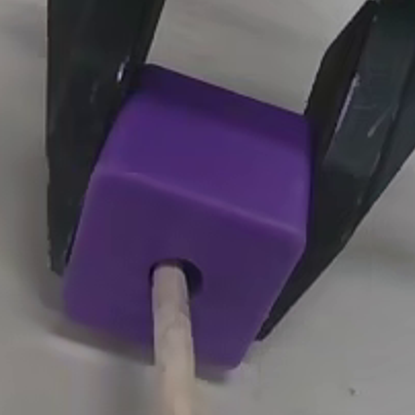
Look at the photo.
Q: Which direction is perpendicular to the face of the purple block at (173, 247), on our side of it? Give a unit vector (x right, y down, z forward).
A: (-0.13, 0.52, -0.85)
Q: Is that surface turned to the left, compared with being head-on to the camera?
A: Yes.
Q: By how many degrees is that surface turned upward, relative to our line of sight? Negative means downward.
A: -34
